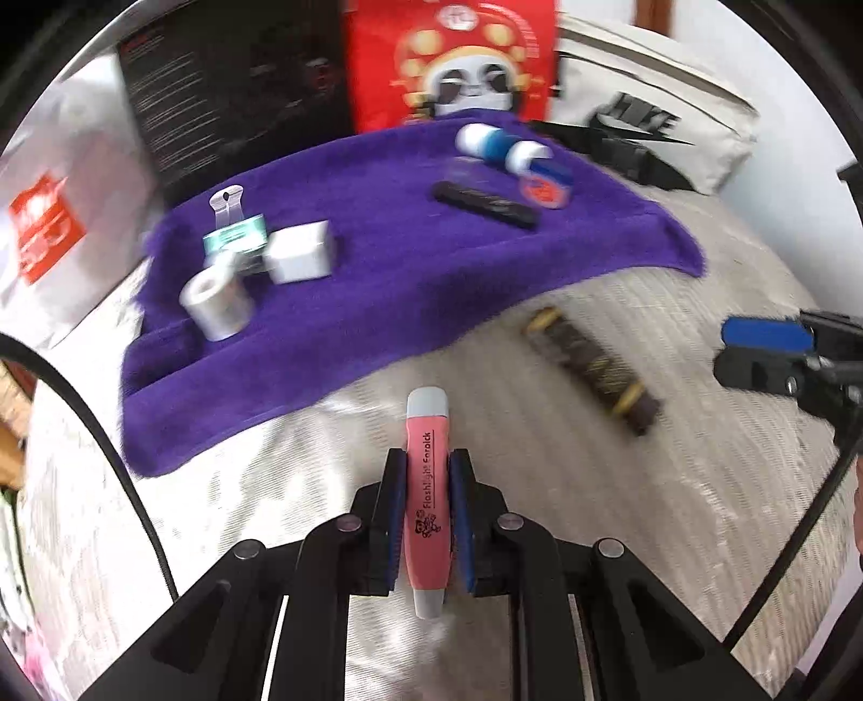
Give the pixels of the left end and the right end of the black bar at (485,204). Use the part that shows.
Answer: (430,189) and (539,223)
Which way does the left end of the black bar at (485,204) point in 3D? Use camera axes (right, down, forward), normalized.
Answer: (-0.84, -0.43, 0.32)
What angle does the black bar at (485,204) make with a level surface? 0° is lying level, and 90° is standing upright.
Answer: 1 deg.
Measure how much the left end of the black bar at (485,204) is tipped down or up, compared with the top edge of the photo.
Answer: Up by 18 deg.
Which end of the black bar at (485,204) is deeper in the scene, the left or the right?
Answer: Left.
